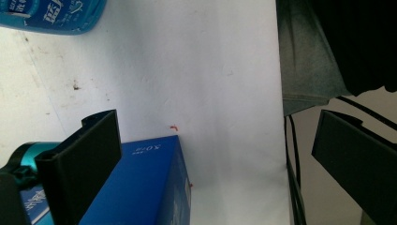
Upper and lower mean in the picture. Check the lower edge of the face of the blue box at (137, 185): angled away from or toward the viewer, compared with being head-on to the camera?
toward
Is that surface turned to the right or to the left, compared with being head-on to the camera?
left
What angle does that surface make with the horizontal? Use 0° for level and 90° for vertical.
89°
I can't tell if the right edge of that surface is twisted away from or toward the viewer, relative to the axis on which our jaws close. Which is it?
toward
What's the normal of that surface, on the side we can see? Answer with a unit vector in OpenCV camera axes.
[-0.16, -0.93, -0.34]
